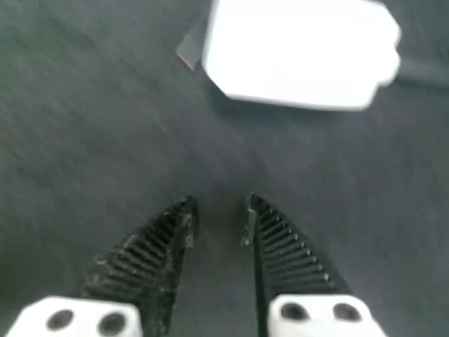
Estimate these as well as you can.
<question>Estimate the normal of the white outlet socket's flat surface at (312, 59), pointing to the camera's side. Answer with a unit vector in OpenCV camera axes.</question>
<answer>[0.01, 0.40, -0.92]</answer>
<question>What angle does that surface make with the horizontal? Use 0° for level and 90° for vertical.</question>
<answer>2°</answer>
